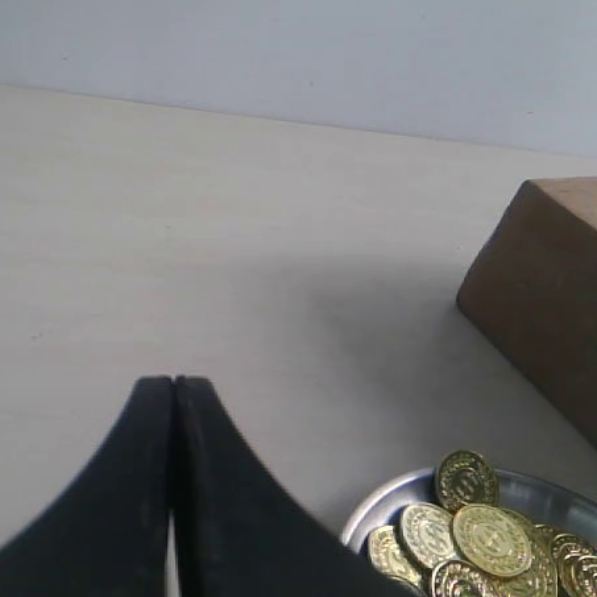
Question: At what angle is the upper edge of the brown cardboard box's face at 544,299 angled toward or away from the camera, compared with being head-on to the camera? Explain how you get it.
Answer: Normal (right, down, forward): (-0.84, 0.12, -0.53)
Result: Toward by 9 deg

